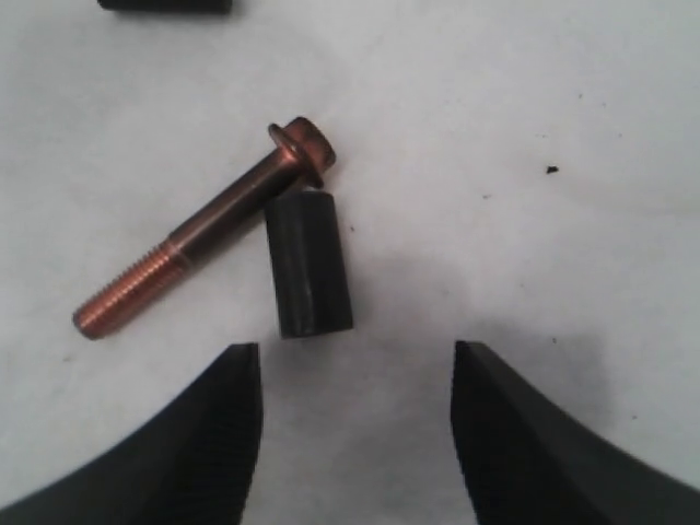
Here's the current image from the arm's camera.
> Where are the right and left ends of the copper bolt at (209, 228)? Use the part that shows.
(322, 134) and (83, 334)
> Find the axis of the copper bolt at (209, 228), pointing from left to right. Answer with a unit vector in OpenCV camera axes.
x=0.76, y=-0.65, z=0.00
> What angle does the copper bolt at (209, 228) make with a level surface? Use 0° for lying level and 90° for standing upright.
8 degrees
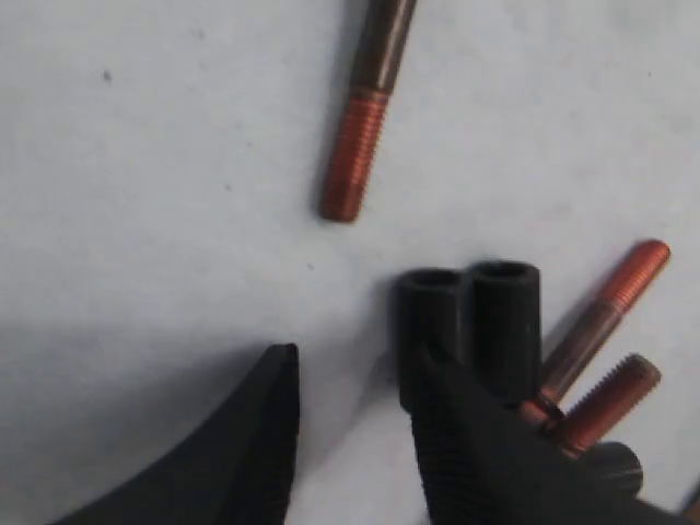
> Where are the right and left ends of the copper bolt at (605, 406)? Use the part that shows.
(650, 362) and (562, 449)
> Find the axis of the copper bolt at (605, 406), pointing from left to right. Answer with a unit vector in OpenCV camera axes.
x=0.45, y=-0.76, z=-0.47
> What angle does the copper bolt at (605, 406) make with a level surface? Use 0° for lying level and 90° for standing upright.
26 degrees
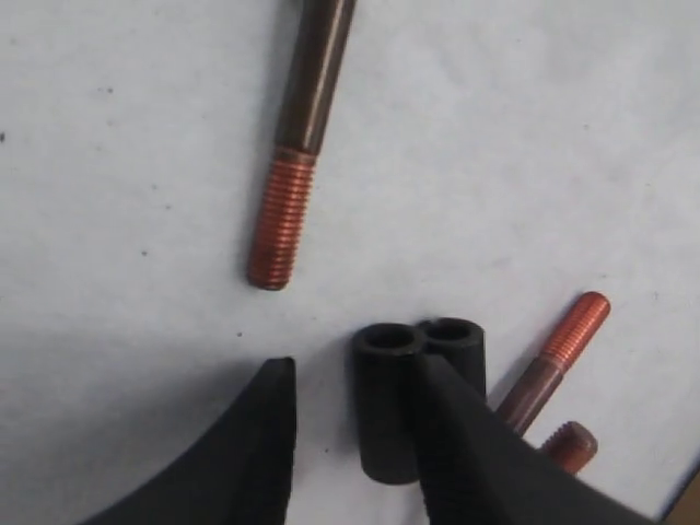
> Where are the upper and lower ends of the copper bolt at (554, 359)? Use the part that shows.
(600, 293) and (508, 425)
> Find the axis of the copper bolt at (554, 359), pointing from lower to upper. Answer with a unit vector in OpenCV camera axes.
x=0.65, y=-0.71, z=0.27
